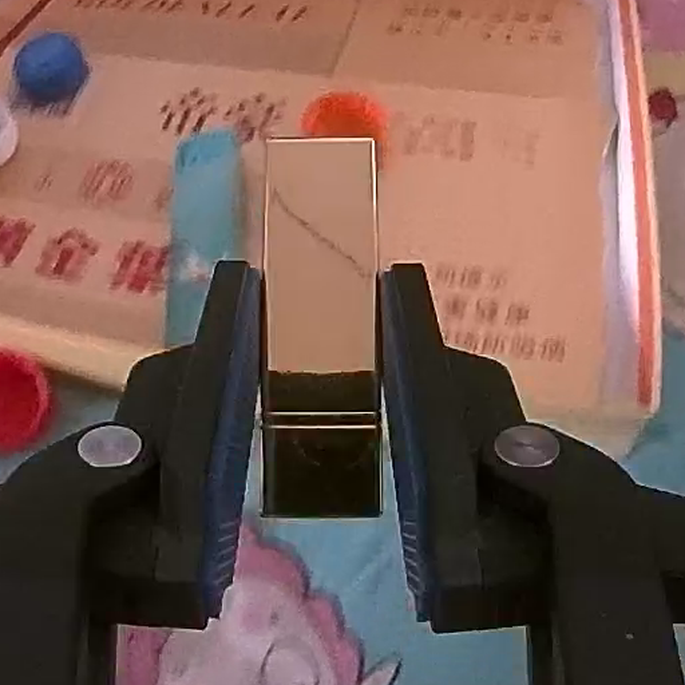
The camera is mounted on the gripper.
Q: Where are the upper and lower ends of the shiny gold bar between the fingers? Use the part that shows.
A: <323, 138> and <318, 517>
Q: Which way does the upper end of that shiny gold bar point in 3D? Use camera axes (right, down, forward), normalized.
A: [0.01, -0.99, 0.14]
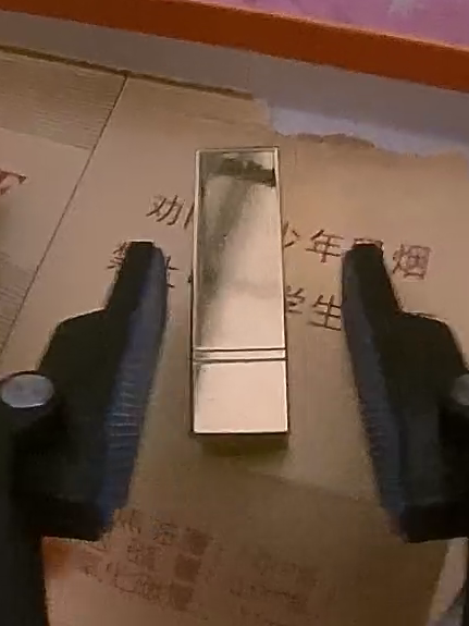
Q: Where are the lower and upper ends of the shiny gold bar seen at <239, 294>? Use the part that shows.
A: <242, 438> and <237, 149>
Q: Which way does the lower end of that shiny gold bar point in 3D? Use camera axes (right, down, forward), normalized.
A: [0.01, 0.96, -0.27]
